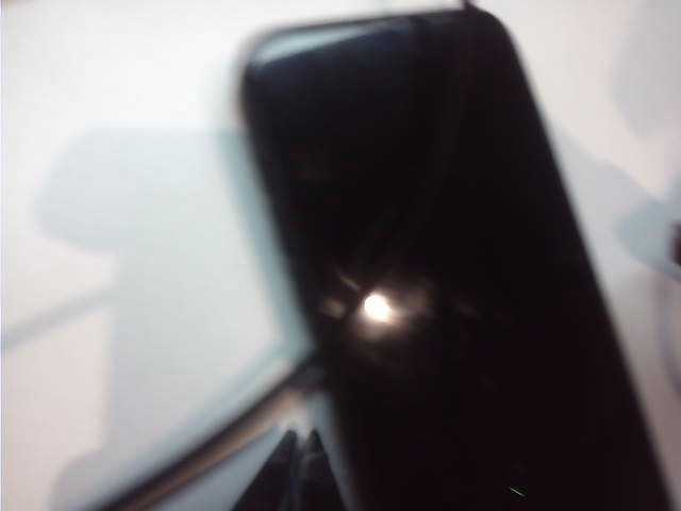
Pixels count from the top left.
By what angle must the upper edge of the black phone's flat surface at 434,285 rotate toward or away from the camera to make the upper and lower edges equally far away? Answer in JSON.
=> {"turn": "toward", "degrees": 7}
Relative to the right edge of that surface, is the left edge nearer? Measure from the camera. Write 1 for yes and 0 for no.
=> 1
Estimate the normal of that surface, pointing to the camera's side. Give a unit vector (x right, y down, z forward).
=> (0.35, -0.16, -0.92)
